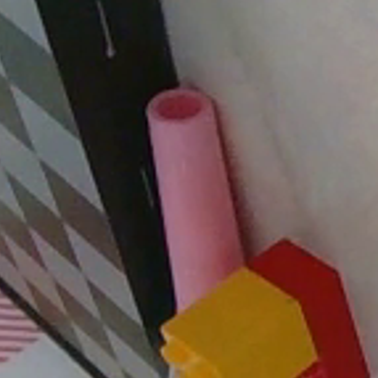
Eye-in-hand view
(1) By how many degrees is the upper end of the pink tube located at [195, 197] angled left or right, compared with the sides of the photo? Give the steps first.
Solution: Ends: upper [177, 88]; lower [213, 303]
Result: 9 degrees left
